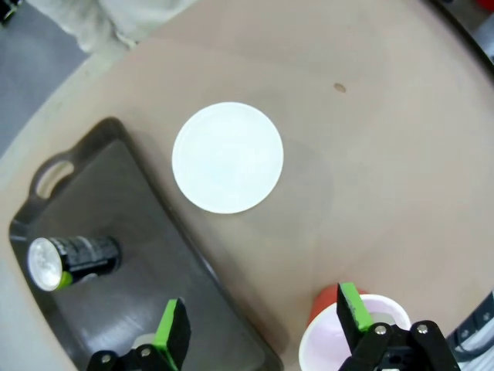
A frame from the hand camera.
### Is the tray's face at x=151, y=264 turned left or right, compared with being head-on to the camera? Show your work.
Normal (right, down, forward): (-0.11, -0.10, -0.99)
Result: Left.

